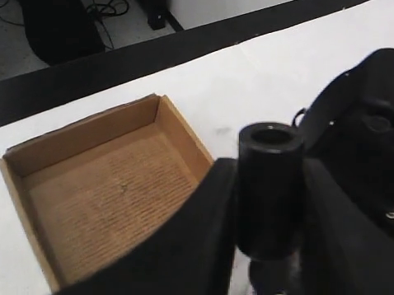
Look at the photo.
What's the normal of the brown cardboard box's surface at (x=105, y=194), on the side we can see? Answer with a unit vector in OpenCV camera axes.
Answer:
(0.08, -0.56, -0.83)
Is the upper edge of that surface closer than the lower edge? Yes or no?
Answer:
no
